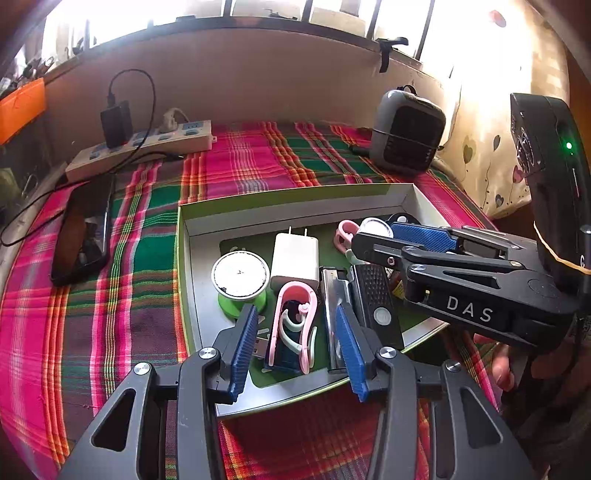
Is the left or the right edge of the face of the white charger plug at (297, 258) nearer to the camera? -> left
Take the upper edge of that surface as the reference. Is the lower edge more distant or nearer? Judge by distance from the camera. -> nearer
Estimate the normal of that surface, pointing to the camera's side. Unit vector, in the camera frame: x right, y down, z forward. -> x=0.13, y=-0.69, z=-0.71
